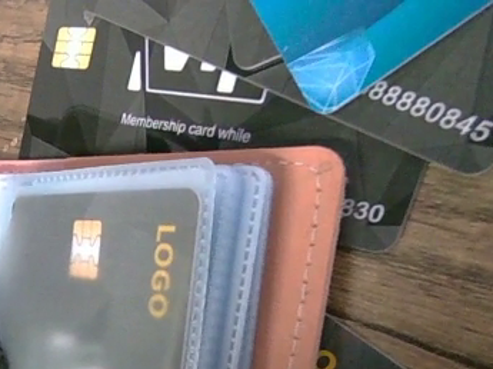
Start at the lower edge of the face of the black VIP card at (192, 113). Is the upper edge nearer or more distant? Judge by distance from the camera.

more distant

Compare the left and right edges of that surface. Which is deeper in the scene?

left

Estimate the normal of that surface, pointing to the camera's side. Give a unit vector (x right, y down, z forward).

[-0.39, -0.18, -0.90]

